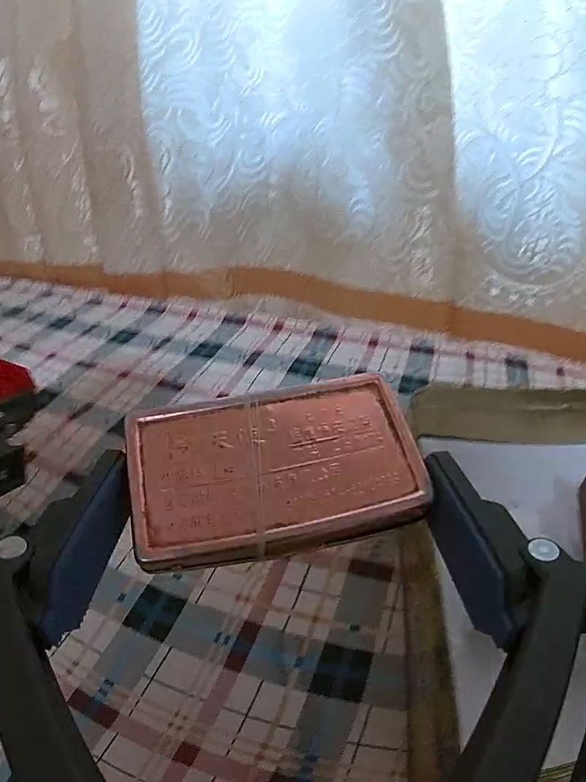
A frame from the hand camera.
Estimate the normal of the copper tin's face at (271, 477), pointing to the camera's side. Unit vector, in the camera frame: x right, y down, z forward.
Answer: x=0.03, y=-0.55, z=-0.84
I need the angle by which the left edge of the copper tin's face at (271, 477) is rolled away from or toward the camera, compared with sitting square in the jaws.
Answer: 0 deg
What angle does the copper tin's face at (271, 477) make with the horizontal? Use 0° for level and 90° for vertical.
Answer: 21 deg
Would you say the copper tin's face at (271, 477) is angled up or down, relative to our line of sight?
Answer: Up
